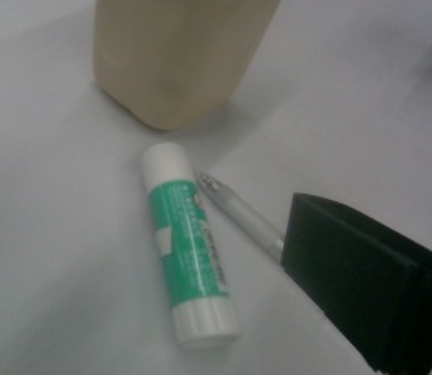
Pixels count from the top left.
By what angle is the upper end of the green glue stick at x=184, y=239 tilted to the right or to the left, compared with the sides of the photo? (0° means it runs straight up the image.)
To the left by 12 degrees

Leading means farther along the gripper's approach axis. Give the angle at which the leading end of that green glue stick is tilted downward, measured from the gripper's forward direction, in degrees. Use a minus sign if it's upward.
-37

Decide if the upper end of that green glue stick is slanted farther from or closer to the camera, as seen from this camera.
Farther from the camera

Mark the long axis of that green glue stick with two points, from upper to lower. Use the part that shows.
x=164, y=142 and x=207, y=347

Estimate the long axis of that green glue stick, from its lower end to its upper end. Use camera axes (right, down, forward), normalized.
[-0.23, -0.81, 0.53]

